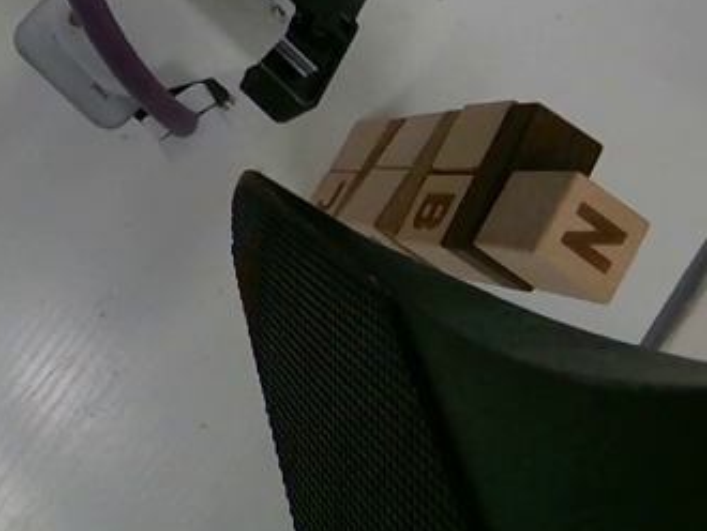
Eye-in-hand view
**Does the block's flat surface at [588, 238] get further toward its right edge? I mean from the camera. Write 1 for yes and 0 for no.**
1

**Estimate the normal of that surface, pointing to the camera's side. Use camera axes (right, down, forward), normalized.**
x=0.47, y=0.09, z=-0.88

